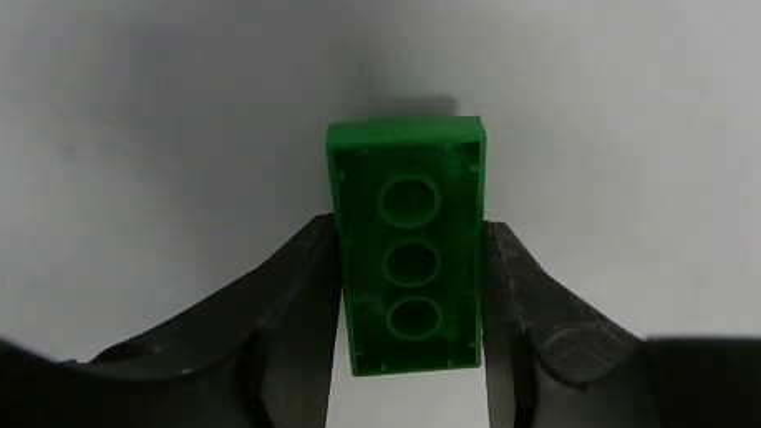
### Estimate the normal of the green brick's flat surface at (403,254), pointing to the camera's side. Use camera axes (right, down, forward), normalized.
x=0.03, y=0.52, z=-0.85

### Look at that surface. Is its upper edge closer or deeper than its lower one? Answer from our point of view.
Closer.

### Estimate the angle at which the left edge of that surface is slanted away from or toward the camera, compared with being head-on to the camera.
Toward by 4 degrees.

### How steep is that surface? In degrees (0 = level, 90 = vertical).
7 degrees.

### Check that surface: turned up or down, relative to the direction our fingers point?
Up.

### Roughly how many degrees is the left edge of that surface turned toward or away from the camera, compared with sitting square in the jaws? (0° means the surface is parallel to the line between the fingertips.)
Toward by 7 degrees.

